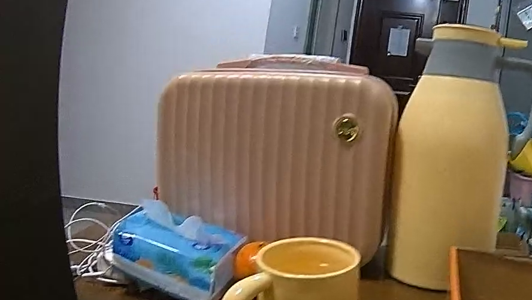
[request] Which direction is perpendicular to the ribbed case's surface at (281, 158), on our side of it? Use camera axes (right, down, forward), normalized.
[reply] x=-0.34, y=0.12, z=-0.93
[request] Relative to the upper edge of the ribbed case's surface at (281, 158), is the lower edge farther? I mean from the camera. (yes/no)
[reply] Yes
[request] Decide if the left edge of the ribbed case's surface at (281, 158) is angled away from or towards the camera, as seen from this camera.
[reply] Away
